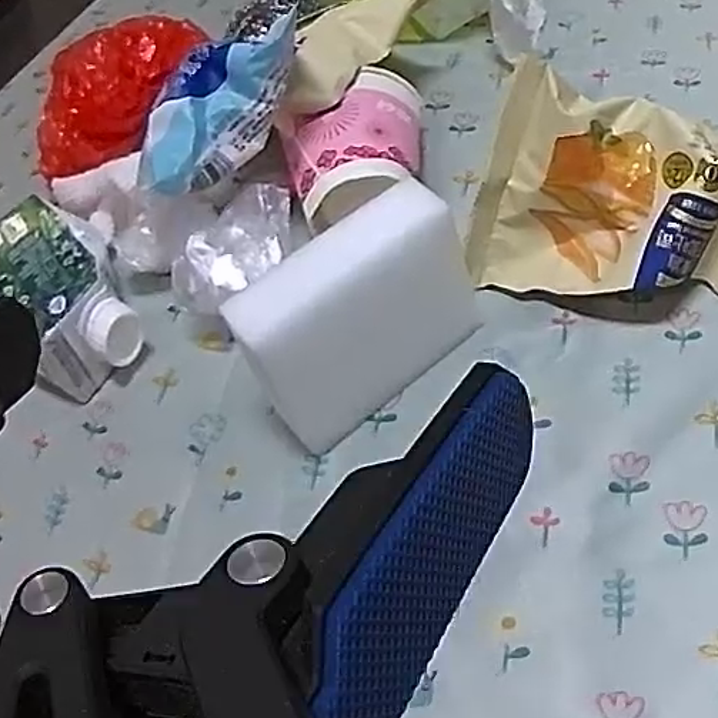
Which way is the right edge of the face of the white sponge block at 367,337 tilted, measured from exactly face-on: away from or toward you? Away from me.
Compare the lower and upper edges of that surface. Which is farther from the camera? The lower edge.
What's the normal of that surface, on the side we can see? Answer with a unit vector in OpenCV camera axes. x=0.53, y=0.49, z=-0.69
